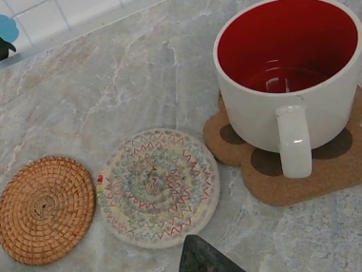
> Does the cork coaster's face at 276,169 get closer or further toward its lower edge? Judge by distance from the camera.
closer
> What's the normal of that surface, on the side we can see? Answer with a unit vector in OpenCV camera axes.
x=-0.21, y=-0.50, z=-0.84
